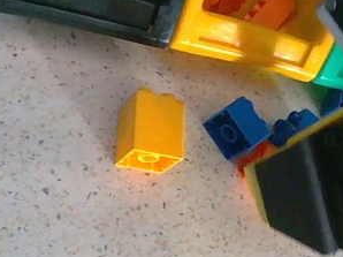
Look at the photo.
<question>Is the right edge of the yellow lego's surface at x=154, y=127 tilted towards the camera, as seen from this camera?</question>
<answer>no</answer>
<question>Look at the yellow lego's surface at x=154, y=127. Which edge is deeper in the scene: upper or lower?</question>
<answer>upper</answer>
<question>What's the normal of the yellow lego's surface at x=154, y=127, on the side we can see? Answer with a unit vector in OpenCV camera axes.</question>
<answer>[0.43, -0.35, -0.83]</answer>
